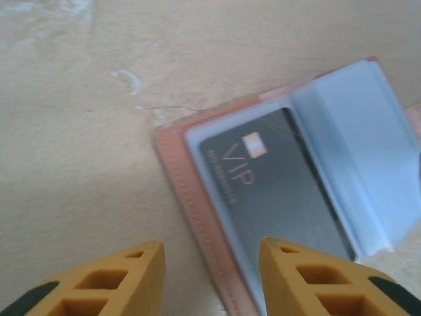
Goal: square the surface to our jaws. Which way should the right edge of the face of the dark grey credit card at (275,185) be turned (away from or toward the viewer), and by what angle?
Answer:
Turn it 18° toward the viewer.
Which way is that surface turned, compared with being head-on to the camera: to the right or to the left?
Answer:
To the right.
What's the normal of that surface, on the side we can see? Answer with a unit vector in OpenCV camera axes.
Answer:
(0.31, -0.16, -0.94)
